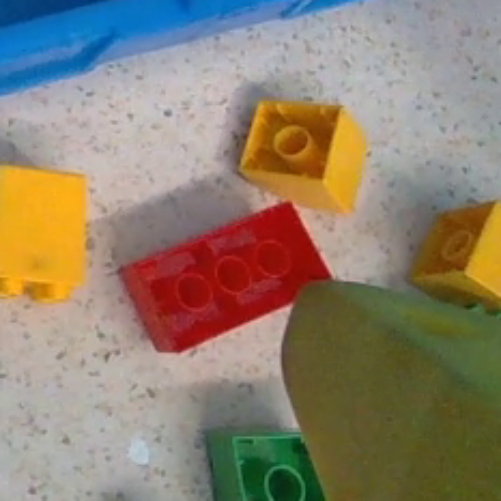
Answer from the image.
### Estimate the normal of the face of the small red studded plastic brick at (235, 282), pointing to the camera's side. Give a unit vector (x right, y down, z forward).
x=0.32, y=-0.18, z=-0.93

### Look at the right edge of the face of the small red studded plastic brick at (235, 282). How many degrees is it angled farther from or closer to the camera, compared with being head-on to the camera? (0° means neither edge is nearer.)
18 deg farther from the camera.

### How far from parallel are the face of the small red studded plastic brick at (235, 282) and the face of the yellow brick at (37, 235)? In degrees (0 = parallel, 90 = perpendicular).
7 deg.

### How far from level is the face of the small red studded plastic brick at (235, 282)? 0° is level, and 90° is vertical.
7 deg.

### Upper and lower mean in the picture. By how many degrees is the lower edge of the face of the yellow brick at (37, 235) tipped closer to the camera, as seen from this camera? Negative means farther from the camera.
7

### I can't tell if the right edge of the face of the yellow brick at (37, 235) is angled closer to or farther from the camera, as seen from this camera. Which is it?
Farther from the camera.

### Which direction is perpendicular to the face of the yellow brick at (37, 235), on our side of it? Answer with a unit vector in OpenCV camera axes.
x=0.43, y=-0.12, z=-0.90

